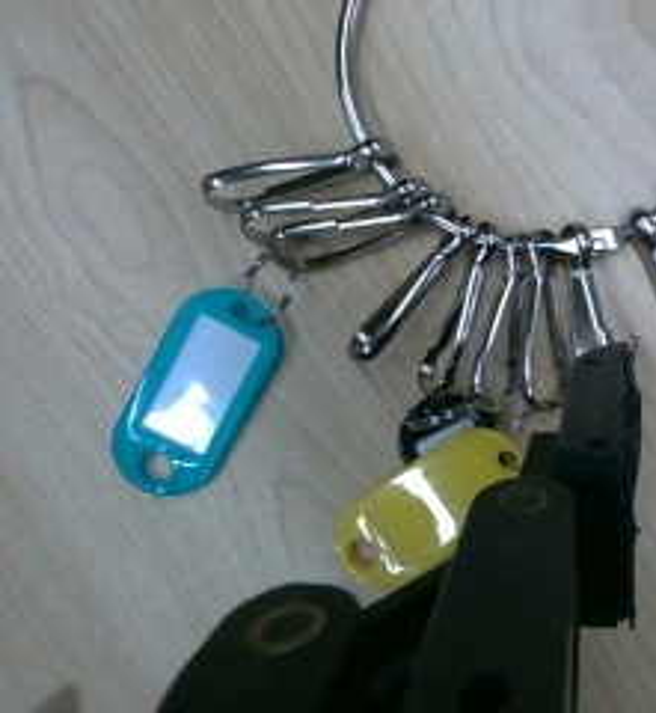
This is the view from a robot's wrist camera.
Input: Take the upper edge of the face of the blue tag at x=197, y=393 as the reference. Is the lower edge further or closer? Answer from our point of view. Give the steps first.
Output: Normal (right, down, forward): (-0.32, 0.11, -0.94)
Result: Further.
